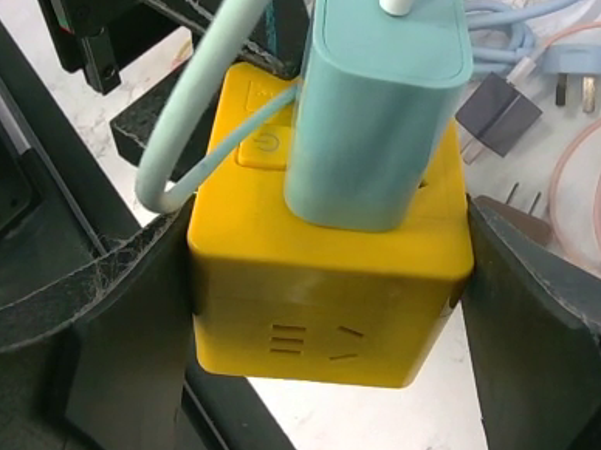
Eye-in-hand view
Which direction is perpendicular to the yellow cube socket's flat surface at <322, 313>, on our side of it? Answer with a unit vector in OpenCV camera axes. [-0.05, 0.79, -0.61]
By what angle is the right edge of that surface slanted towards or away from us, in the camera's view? 3° towards
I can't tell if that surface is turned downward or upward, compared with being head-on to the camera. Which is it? Down
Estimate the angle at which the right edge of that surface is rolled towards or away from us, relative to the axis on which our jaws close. 1° towards
